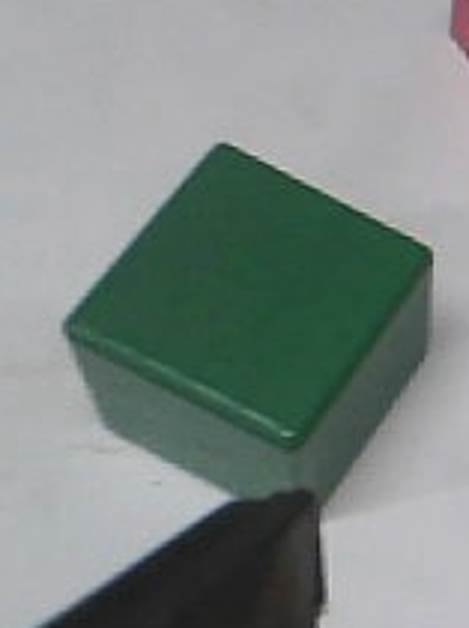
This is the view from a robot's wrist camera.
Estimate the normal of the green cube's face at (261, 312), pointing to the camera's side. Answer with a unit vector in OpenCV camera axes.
(-0.09, -0.43, -0.90)
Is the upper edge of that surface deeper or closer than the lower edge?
Deeper.
